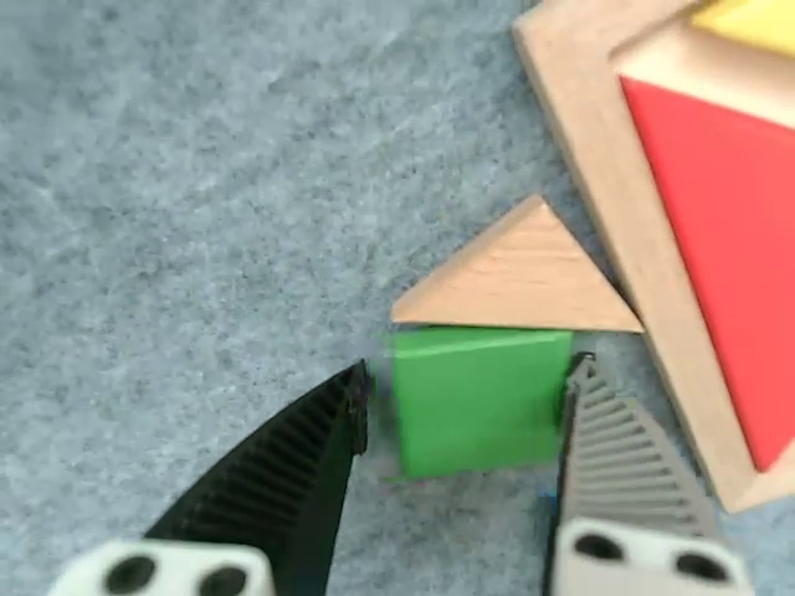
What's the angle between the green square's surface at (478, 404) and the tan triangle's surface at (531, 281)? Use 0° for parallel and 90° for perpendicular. 1°
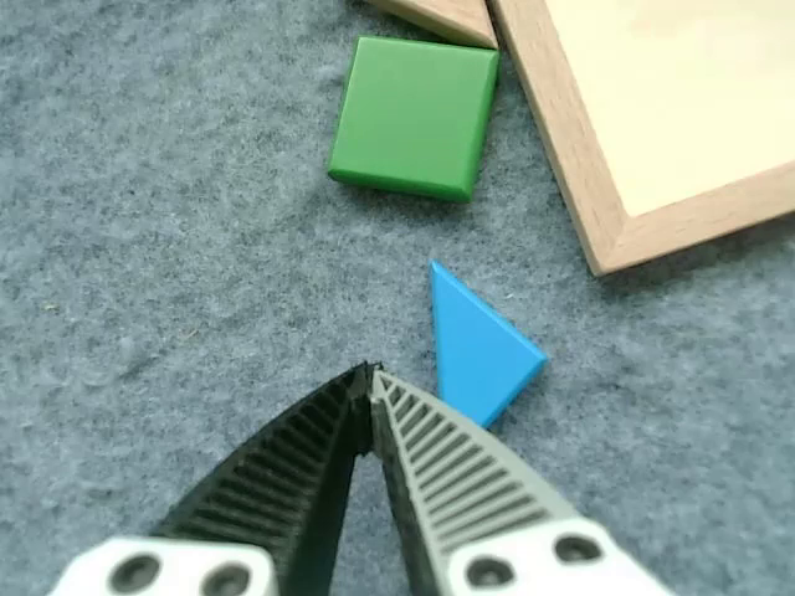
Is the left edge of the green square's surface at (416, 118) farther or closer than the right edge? farther
